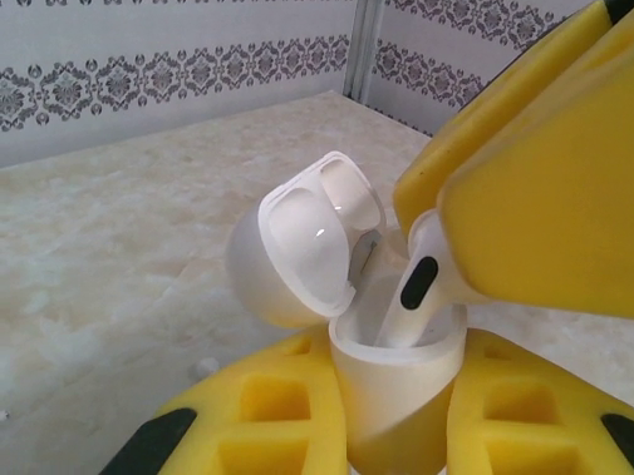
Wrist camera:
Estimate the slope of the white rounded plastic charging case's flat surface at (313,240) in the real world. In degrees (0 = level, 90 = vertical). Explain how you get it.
Normal (right, down, forward): (0.56, -0.40, -0.73)
Up: (0.12, -0.79, -0.60)
Result: 35°
